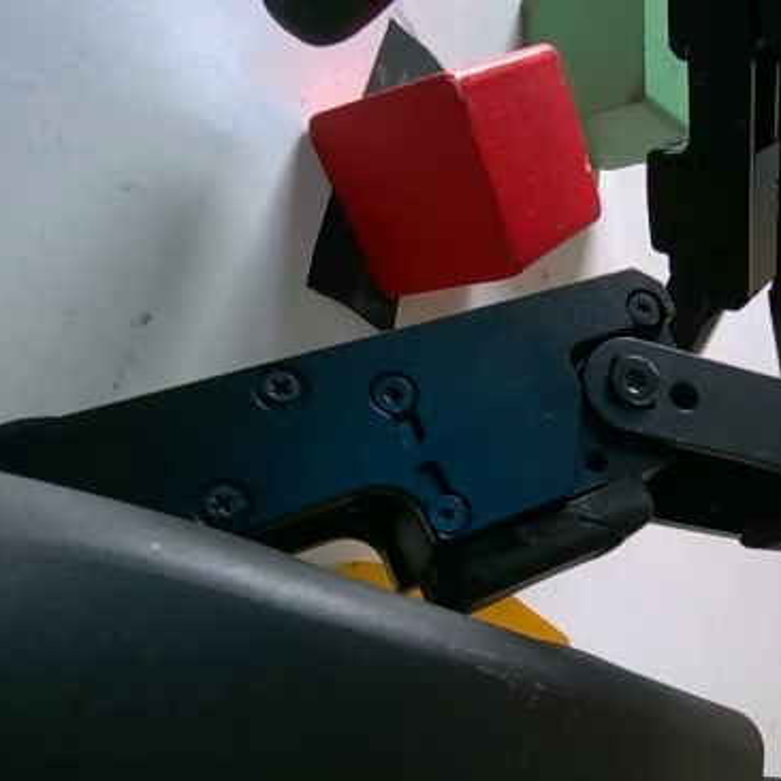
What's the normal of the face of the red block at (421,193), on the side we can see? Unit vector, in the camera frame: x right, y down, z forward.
[-0.60, 0.47, -0.65]
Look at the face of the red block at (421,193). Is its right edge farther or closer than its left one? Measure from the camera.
closer
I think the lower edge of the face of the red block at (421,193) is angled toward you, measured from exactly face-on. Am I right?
no
